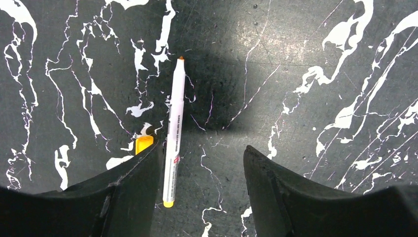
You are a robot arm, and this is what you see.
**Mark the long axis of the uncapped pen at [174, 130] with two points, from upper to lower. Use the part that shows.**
[181, 56] and [167, 207]

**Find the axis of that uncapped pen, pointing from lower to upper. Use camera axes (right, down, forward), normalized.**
x=0.14, y=-0.92, z=-0.36

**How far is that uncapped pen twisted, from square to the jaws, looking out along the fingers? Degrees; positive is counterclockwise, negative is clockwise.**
-9

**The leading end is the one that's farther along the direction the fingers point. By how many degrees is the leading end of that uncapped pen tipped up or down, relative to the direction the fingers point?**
62 degrees up

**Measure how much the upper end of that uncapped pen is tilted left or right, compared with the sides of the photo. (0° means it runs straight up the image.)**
5 degrees right

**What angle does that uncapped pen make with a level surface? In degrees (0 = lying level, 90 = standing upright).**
1 degree

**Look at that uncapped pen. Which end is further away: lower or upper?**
Lower

